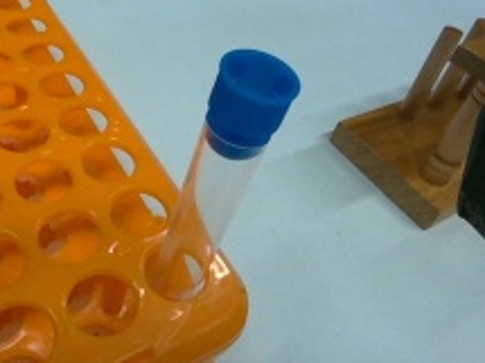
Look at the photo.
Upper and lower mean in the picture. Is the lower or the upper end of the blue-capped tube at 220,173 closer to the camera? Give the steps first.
Ends: upper 268,53; lower 170,298
Axis, lower to upper (right, down, forward): x=0.29, y=-0.63, z=-0.72
Result: upper
